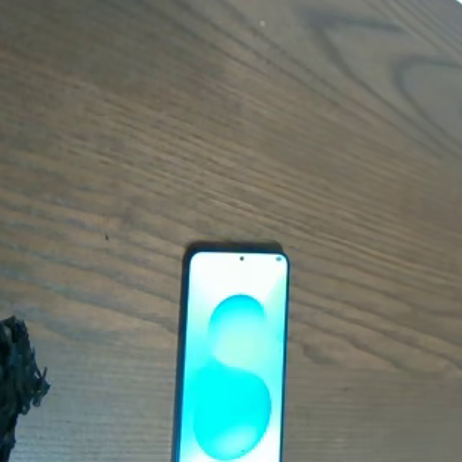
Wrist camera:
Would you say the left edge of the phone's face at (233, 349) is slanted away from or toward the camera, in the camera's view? Toward.
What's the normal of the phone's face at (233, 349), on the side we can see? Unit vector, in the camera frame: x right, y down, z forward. [0.44, 0.01, -0.90]
